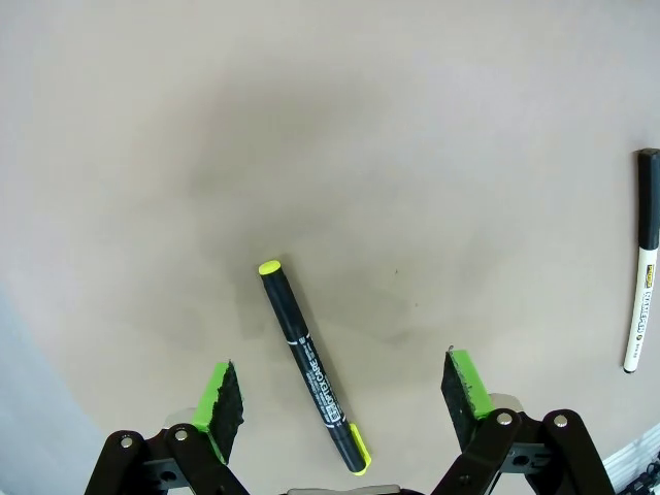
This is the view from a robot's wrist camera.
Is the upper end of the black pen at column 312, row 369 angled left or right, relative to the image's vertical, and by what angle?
Left by 24°.

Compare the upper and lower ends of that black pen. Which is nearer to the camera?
Upper.

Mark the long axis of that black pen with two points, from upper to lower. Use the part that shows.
column 266, row 261 and column 362, row 474

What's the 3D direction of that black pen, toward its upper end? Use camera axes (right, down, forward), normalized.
x=-0.31, y=-0.90, z=-0.31

